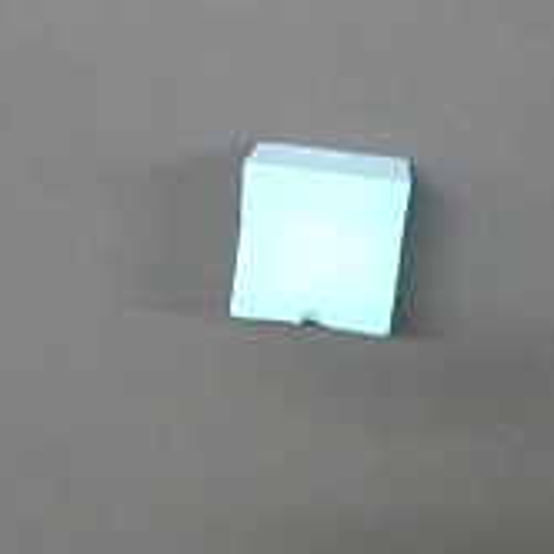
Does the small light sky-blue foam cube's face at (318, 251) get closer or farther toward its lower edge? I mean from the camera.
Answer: Farther
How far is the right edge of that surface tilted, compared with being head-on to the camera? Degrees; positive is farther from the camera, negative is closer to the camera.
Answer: -5
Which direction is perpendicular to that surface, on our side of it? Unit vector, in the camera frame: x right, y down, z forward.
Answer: x=-0.12, y=0.23, z=-0.97
